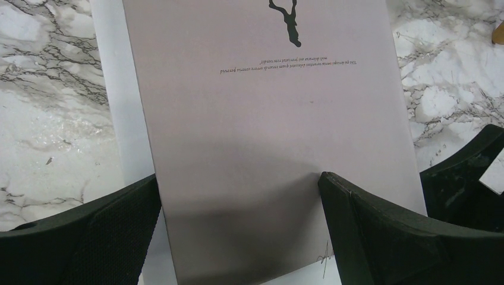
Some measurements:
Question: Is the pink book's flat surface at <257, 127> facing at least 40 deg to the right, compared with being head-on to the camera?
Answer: No

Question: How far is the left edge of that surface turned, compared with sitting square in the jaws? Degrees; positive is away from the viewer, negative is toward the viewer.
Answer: -16

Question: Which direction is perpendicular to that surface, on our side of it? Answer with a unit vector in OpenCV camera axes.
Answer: x=0.28, y=-0.08, z=-0.96

